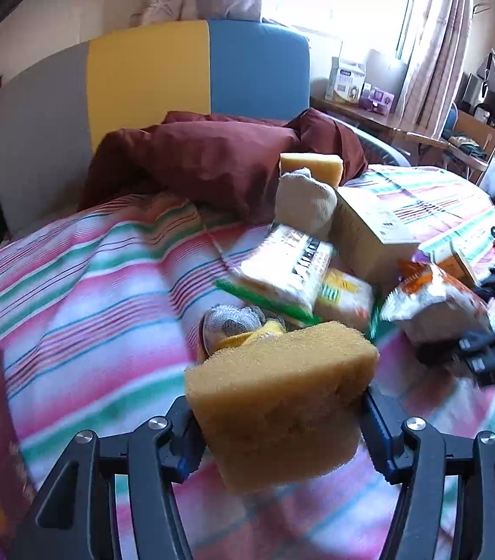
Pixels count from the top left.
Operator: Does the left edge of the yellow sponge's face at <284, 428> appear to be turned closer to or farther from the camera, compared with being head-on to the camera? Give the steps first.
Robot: Normal (right, down, forward): (0.14, 0.21, -0.97)
Result: closer
